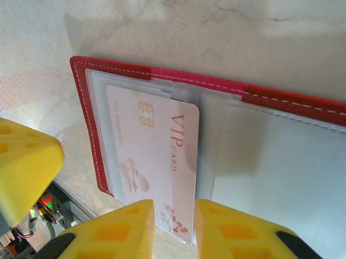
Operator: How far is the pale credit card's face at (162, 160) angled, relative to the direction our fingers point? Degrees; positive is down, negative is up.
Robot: 2
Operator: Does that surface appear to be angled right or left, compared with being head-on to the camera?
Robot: Left
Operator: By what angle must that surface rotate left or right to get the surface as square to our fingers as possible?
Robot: Turn it 33° right
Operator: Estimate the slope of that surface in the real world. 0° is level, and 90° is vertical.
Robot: 2°
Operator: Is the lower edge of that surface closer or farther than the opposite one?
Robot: Farther
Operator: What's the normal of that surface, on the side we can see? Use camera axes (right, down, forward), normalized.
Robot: (-0.55, 0.40, -0.73)
